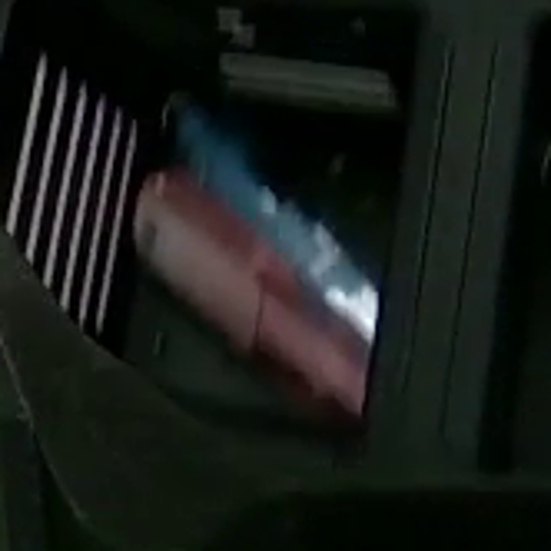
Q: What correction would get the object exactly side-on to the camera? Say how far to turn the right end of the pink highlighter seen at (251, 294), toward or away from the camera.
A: turn it 25° away from the camera
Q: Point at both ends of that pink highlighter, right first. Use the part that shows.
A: (370, 406) and (139, 188)
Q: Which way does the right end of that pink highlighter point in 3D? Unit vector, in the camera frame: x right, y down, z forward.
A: x=0.66, y=0.62, z=-0.41
